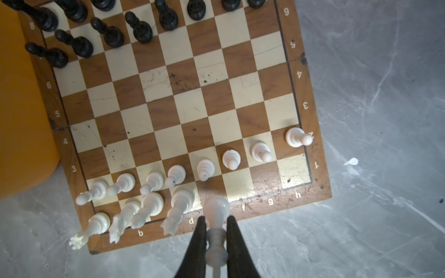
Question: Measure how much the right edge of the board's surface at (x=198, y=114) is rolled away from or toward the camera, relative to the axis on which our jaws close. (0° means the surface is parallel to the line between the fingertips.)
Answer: Toward the camera by 3 deg

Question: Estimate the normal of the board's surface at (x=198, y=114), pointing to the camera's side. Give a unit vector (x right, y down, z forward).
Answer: (-0.01, 0.09, -1.00)

